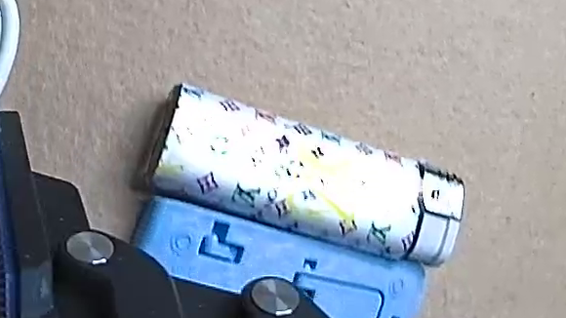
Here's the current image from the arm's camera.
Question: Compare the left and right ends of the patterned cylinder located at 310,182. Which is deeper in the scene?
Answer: Right

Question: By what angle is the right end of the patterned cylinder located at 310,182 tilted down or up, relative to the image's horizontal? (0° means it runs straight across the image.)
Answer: Down by 17 degrees

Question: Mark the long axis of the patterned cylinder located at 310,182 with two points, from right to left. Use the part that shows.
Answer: 461,226 and 156,132

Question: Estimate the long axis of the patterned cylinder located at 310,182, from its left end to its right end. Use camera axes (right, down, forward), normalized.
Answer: (0.89, 0.30, 0.33)

